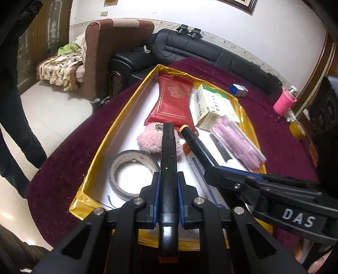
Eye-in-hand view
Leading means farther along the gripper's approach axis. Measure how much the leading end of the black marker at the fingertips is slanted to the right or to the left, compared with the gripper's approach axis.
0 deg
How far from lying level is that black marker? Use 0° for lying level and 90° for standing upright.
12 deg
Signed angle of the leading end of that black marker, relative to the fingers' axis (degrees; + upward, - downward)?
24
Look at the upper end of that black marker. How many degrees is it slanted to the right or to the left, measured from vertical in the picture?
0 deg
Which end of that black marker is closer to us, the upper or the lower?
lower
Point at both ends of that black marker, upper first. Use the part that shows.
x=169, y=122 and x=168, y=263
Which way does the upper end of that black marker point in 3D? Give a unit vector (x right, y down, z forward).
x=0.00, y=-0.60, z=0.80
